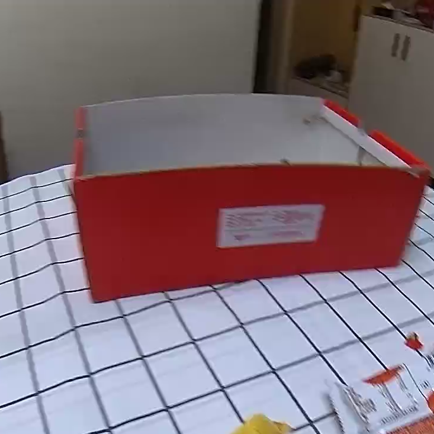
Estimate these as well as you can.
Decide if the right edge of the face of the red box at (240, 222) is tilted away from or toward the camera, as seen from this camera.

Away

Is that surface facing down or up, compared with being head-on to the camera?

Down

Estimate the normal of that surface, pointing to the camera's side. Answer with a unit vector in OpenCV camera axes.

[0.23, 0.53, -0.81]

